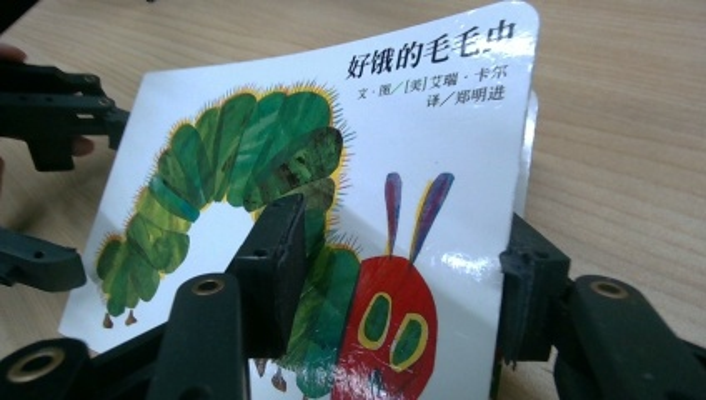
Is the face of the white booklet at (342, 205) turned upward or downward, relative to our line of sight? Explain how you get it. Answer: Normal (right, down, forward): x=-0.46, y=-0.25, z=-0.85
Result: Up
